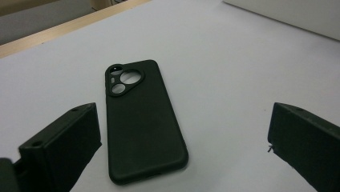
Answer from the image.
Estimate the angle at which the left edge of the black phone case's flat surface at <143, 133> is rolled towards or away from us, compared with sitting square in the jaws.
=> 0°
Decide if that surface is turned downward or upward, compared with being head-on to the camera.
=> upward
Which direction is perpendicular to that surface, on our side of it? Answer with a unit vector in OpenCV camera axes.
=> x=-0.01, y=-0.64, z=-0.77
